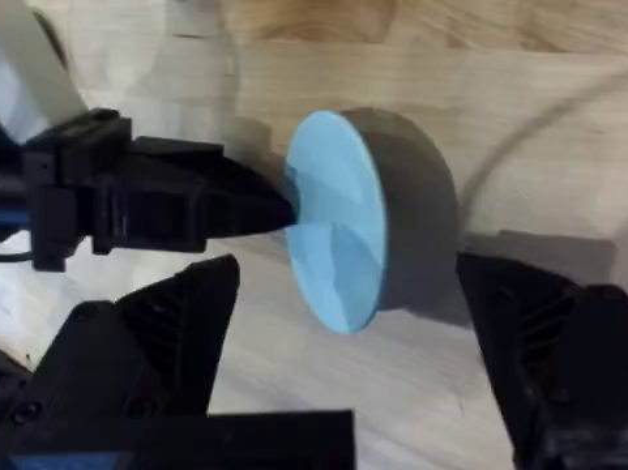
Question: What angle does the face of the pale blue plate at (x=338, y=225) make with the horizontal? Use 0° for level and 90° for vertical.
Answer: 29 degrees

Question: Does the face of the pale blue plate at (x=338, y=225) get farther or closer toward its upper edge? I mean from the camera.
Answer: closer

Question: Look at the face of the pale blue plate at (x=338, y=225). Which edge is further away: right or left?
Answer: left

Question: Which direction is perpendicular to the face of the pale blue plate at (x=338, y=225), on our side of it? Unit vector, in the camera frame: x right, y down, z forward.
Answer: x=-0.91, y=0.11, z=-0.39

